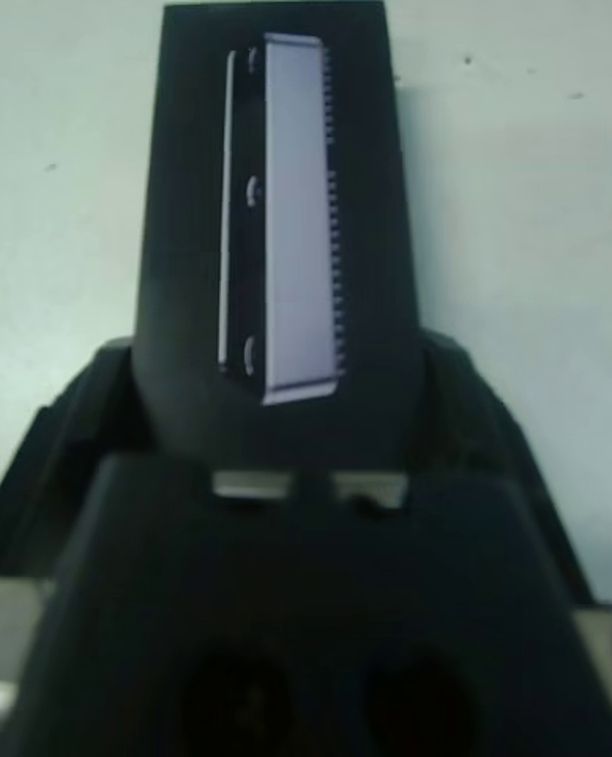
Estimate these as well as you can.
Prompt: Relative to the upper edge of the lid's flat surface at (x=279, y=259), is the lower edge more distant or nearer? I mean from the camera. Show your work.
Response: Normal (right, down, forward): (0.04, -0.27, -0.96)
Result: nearer

